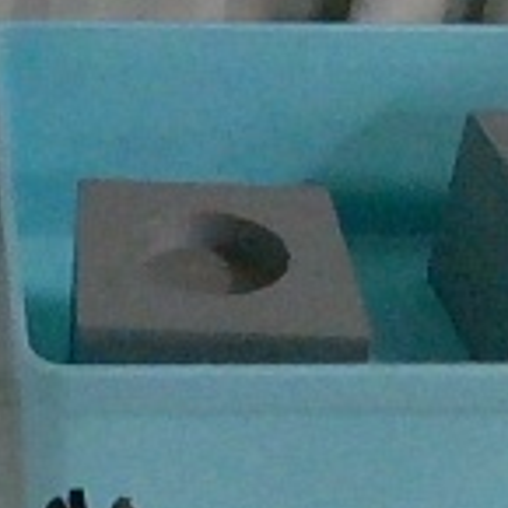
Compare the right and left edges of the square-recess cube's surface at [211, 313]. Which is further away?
Right.
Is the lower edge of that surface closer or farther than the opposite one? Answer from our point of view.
Closer.
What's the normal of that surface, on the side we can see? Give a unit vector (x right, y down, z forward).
x=0.14, y=-0.81, z=-0.57
